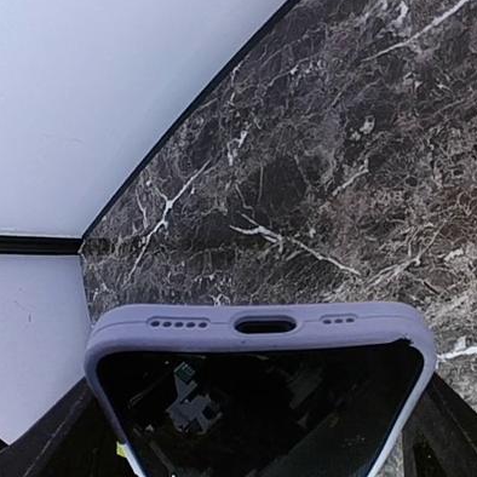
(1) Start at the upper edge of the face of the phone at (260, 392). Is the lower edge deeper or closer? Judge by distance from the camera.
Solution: deeper
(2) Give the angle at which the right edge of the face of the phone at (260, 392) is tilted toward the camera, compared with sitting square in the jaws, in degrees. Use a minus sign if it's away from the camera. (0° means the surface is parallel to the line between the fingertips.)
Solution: -3
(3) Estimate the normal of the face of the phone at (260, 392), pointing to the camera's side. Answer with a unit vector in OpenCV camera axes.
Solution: [0.00, 0.49, -0.87]
